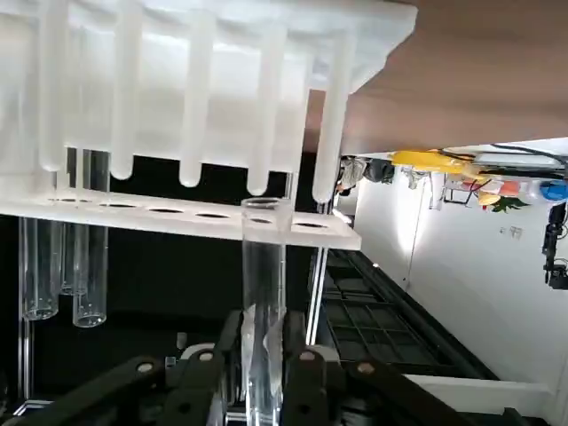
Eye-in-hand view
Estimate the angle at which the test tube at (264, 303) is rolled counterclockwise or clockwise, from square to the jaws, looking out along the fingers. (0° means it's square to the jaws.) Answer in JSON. {"direction": "clockwise", "degrees": 2}
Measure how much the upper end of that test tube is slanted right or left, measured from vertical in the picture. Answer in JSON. {"direction": "right", "degrees": 2}
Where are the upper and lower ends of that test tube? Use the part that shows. (268, 198) and (260, 425)
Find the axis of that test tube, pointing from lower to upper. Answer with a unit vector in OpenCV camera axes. [0.04, -1.00, -0.06]
